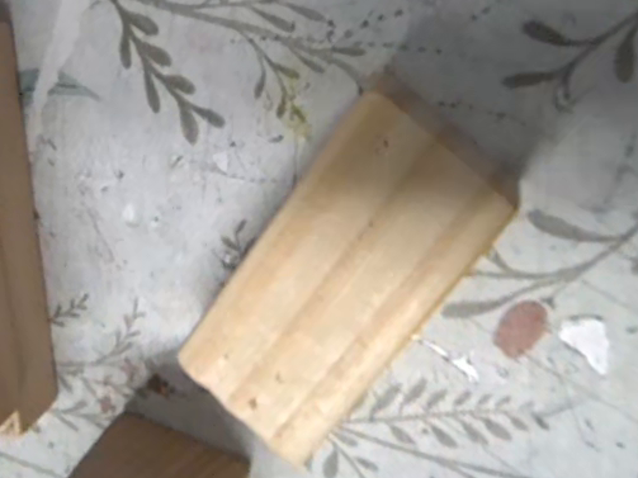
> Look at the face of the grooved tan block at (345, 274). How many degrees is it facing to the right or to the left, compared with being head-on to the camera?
13° left
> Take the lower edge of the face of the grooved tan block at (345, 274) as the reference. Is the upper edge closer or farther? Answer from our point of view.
Closer
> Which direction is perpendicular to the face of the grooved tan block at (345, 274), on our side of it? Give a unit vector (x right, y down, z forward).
[-0.24, 0.34, -0.91]
